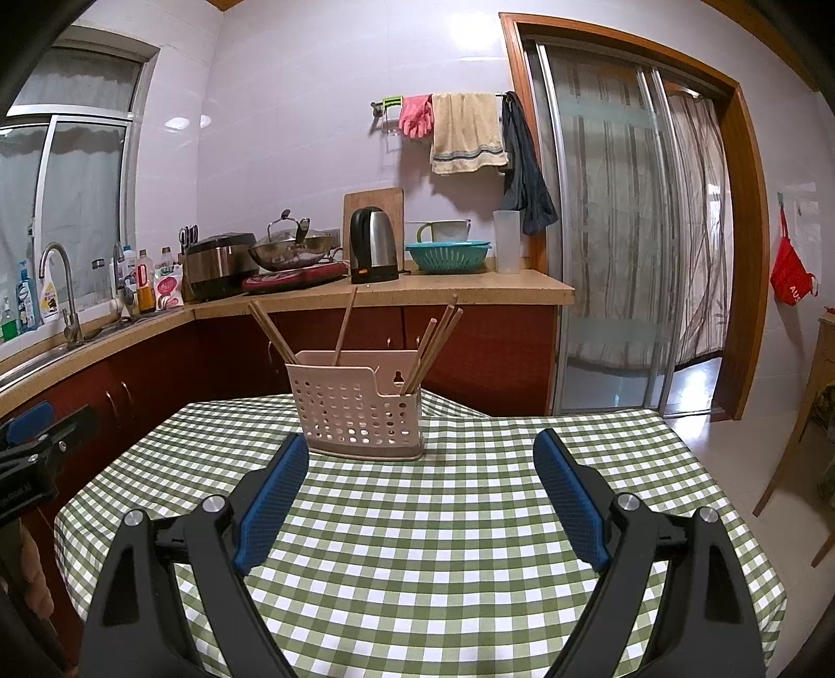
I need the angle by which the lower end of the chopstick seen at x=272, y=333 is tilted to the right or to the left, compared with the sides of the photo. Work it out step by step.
Ends: lower x=295, y=365; upper x=250, y=301
Result: 35° right
